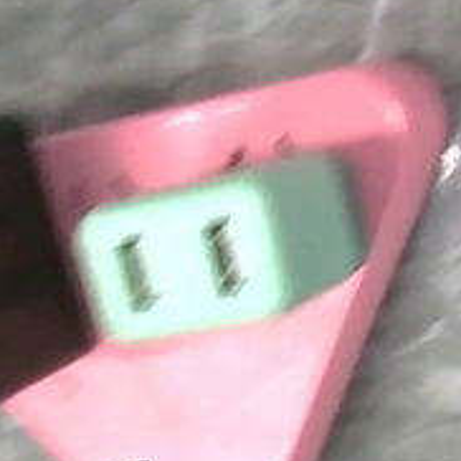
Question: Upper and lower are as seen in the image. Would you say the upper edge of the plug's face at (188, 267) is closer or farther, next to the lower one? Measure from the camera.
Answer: closer

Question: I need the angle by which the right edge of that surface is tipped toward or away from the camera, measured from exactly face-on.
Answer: toward the camera by 27°

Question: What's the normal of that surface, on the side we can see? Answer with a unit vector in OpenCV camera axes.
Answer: x=-0.41, y=0.20, z=-0.89

